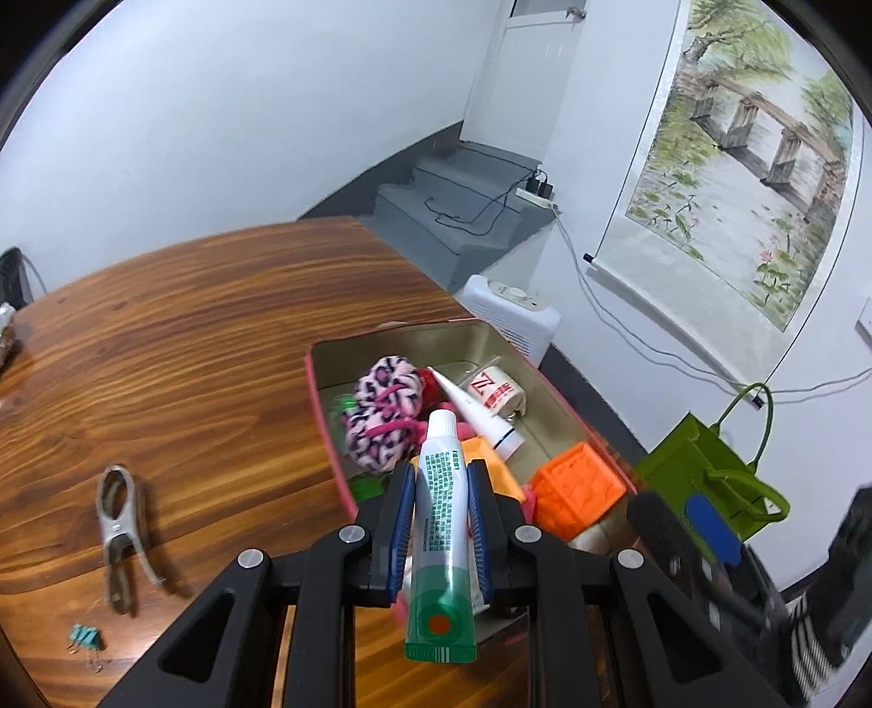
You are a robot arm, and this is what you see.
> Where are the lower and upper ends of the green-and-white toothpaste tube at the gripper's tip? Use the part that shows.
(439, 664) and (444, 409)
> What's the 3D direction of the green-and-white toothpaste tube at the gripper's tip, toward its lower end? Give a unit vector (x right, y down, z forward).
[-0.03, 0.57, -0.82]
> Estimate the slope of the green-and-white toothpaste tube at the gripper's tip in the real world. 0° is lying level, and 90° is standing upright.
4°
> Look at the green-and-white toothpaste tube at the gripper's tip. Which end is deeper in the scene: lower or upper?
the upper end
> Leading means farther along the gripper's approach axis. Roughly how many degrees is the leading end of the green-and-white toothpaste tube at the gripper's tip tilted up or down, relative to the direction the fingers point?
up by 24°
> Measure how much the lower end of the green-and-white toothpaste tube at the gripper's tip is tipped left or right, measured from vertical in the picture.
left by 1°
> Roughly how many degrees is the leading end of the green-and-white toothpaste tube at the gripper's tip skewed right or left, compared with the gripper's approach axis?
right by 2°
